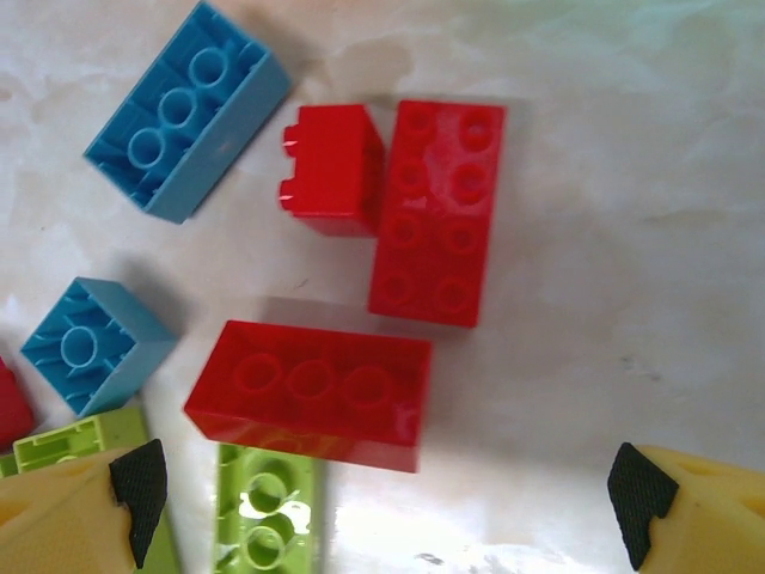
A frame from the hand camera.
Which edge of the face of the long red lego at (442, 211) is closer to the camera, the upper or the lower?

lower

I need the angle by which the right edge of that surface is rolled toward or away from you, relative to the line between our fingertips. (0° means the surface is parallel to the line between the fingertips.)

7° toward

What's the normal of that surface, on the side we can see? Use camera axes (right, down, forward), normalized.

(-0.13, -0.08, -0.99)

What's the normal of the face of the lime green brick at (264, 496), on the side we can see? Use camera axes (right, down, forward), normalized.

(-0.20, -0.09, -0.98)

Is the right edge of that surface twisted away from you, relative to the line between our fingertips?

no

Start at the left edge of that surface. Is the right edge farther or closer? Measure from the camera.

closer

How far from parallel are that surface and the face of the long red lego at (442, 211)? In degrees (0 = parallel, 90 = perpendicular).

4°

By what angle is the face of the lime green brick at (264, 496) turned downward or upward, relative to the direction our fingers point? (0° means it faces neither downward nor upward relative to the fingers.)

31° up

